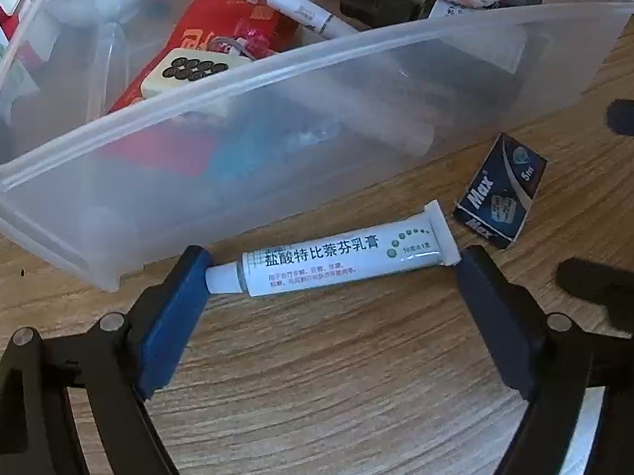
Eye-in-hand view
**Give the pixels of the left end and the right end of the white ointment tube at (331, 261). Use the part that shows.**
(205, 280) and (454, 233)

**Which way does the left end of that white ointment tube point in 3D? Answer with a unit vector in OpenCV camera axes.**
(-0.98, 0.18, -0.03)

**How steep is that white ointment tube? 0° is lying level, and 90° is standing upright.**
0 deg

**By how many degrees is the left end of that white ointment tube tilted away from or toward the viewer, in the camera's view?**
4 deg toward the viewer

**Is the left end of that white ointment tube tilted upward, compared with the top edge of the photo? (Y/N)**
N

